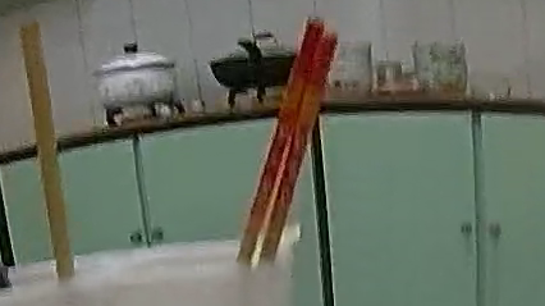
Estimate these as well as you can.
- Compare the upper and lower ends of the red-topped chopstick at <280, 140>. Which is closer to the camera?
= upper
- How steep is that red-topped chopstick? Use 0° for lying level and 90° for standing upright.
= 63 degrees
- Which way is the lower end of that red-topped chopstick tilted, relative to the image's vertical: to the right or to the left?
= left
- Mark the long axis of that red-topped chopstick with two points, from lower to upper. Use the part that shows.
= <244, 264> and <317, 18>
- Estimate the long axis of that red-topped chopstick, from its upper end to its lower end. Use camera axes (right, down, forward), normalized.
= (-0.25, 0.91, 0.32)
